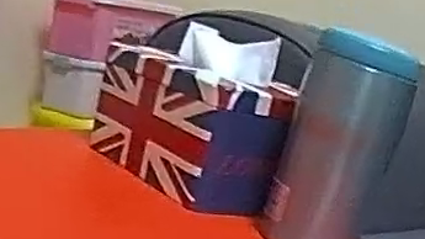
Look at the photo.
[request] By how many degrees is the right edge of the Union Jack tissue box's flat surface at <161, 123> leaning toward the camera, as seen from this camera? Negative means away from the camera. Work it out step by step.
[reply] Normal (right, down, forward): x=-0.81, y=-0.10, z=-0.58
Result: 58
